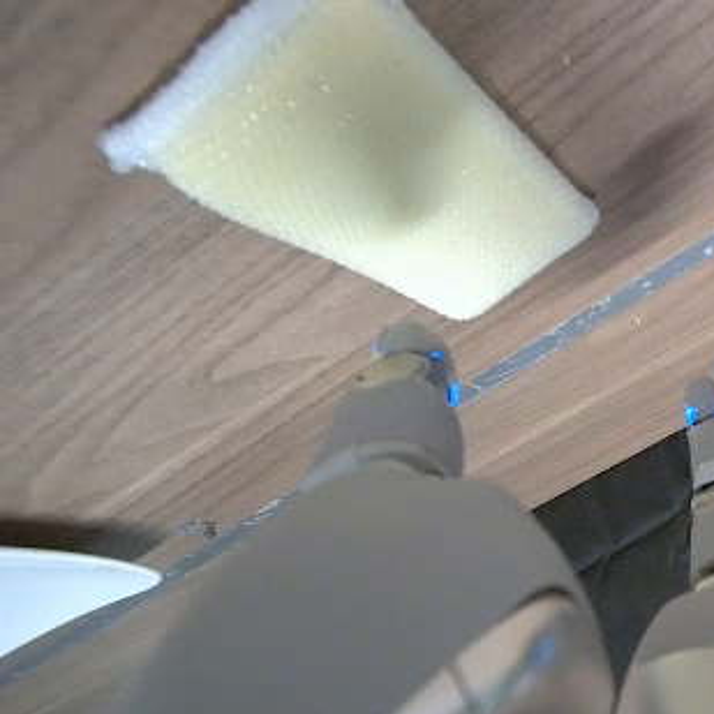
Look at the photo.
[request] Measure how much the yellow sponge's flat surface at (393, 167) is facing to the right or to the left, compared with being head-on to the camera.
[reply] 11° right
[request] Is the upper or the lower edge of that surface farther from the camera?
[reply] lower
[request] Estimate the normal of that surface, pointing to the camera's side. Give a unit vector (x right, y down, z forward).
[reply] x=0.16, y=0.79, z=-0.59
